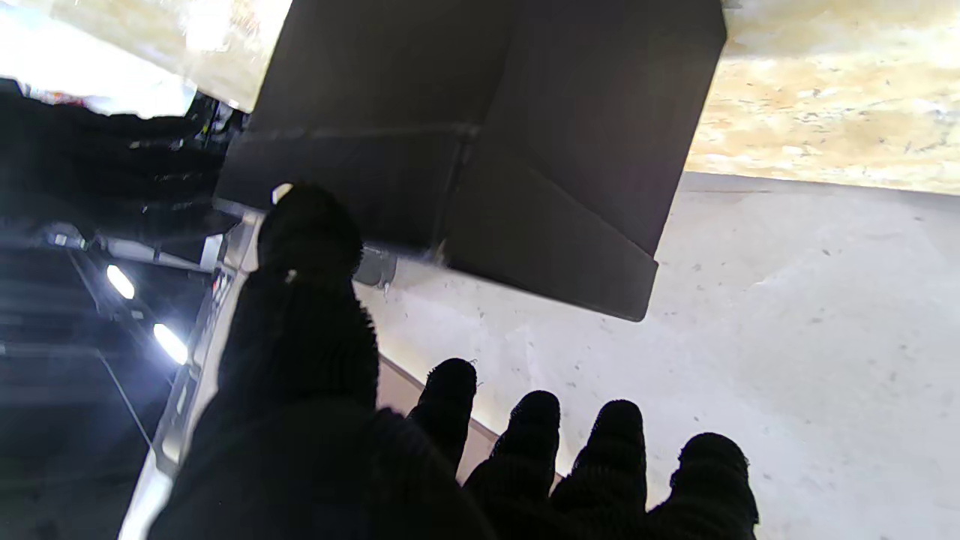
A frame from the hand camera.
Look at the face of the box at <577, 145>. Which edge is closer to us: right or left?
Left.
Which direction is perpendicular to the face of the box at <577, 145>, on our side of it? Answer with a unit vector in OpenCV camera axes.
x=0.71, y=0.14, z=-0.69
